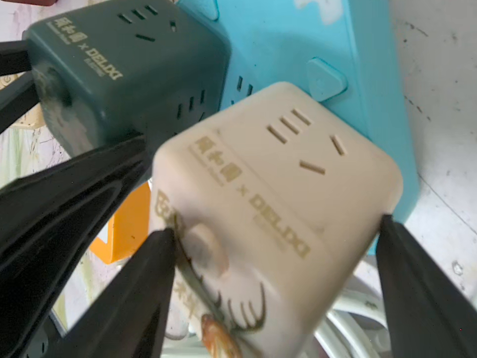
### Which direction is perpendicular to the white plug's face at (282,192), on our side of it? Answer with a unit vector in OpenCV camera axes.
(0.16, -0.57, -0.81)

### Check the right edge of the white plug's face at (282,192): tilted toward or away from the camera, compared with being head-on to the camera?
Away.

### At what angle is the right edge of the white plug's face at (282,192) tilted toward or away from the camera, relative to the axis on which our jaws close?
Away by 13 degrees.

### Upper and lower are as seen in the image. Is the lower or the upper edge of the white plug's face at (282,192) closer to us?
Lower.

